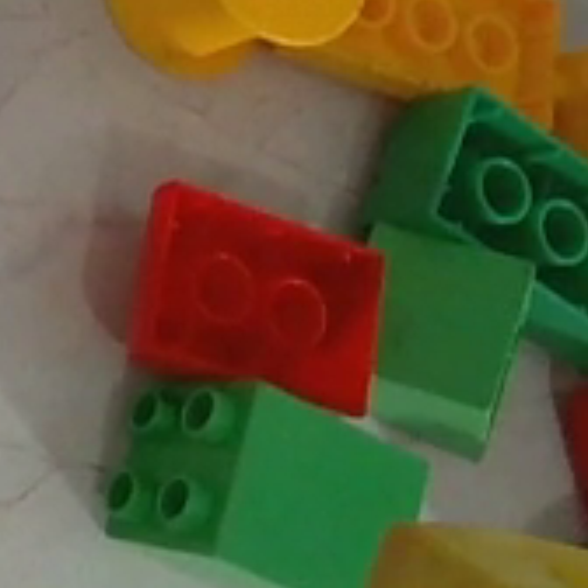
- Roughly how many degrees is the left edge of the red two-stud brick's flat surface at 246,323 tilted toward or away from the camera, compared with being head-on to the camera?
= toward by 36 degrees
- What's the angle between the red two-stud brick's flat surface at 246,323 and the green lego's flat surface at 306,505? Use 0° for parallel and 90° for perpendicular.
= 2 degrees
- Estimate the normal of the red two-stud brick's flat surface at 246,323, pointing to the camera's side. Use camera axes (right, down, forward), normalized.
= x=0.61, y=-0.11, z=-0.79
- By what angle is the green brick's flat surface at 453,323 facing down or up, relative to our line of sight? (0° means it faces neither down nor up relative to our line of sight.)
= up by 18 degrees
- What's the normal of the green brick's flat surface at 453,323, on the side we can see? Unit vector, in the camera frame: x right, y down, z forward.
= x=-0.09, y=-0.33, z=-0.94
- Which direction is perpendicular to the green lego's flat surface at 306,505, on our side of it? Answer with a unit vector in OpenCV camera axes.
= x=0.63, y=-0.08, z=-0.77
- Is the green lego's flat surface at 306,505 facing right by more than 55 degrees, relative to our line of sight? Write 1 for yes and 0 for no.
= 0
